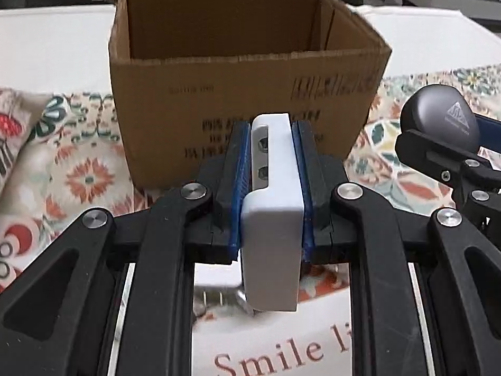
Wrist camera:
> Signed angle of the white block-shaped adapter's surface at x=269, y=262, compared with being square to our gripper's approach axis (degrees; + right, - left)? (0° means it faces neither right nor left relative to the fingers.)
0
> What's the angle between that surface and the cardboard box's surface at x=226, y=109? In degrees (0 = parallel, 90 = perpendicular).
23 deg
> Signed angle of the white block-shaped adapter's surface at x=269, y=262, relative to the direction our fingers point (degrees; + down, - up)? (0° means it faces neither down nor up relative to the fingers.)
2
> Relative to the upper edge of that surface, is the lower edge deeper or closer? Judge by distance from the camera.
Deeper
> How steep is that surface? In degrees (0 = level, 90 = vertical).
78 deg
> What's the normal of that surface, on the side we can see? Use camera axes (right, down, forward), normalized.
[-0.05, 0.67, -0.74]
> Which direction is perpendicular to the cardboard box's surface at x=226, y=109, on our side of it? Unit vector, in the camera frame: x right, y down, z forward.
[0.26, 0.81, -0.53]
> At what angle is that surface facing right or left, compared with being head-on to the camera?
16 deg right
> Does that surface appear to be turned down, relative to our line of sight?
Yes
